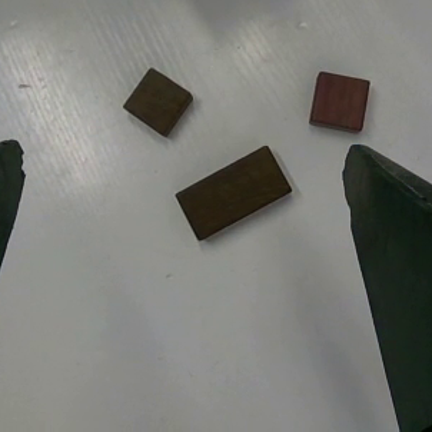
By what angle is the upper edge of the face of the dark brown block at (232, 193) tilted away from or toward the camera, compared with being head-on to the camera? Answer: away from the camera by 3 deg
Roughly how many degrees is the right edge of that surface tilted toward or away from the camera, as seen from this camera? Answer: toward the camera by 4 deg
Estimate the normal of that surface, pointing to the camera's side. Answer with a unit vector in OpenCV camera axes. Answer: x=-0.10, y=-0.02, z=-0.99
